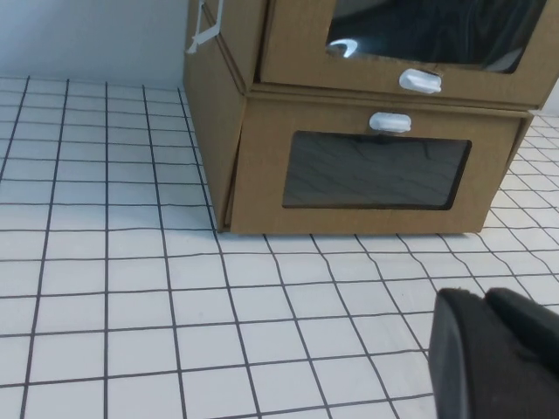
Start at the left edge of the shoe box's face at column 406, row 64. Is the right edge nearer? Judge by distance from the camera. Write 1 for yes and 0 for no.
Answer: 0
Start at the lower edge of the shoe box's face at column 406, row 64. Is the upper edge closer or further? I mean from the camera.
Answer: Closer
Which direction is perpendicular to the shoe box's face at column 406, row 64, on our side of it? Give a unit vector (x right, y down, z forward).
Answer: x=0.29, y=0.50, z=-0.82
